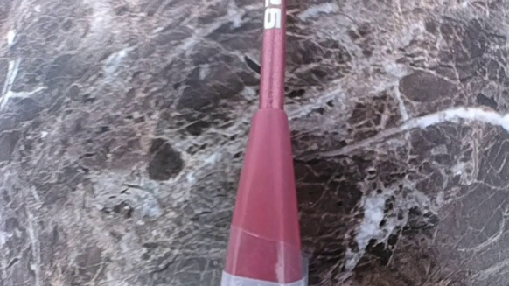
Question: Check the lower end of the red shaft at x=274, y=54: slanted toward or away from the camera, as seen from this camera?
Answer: toward

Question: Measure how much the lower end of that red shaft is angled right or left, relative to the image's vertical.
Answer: 1 deg left

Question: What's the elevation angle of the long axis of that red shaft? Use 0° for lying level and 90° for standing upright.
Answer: 9 deg

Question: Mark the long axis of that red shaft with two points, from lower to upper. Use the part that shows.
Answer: x=272, y=108 and x=275, y=0

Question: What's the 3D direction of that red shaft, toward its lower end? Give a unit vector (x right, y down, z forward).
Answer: (-0.04, 0.95, -0.30)

